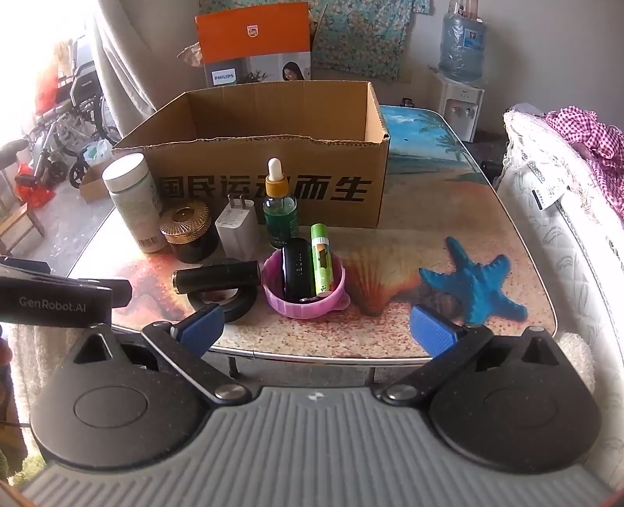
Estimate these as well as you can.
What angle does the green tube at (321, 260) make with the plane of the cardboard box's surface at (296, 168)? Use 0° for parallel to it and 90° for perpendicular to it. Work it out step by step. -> Ends: upper (318, 223); lower (325, 296)
Axis, lower to upper (right, down, forward): (-0.08, -0.91, 0.40)
Other normal: (-0.10, 0.77, -0.64)
Result: 71 degrees
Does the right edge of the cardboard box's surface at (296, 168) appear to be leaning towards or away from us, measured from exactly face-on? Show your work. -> Normal (right, down, forward): (-0.10, 0.77, -0.64)
Result: towards us
